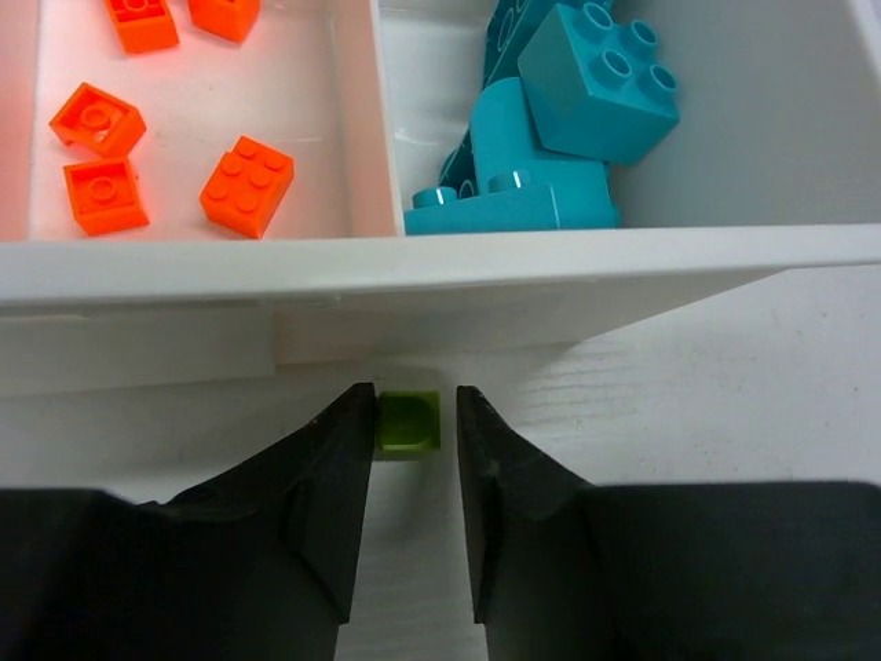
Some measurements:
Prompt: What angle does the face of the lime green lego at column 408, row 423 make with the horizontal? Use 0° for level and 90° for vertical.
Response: 9°

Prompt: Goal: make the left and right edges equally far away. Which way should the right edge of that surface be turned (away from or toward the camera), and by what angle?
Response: turn it toward the camera by 2°

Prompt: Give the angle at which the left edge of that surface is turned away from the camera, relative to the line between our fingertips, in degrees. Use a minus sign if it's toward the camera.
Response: -6

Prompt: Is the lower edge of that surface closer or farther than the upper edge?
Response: closer

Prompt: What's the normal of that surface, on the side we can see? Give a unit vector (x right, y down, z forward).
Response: x=0.09, y=-0.32, z=-0.94

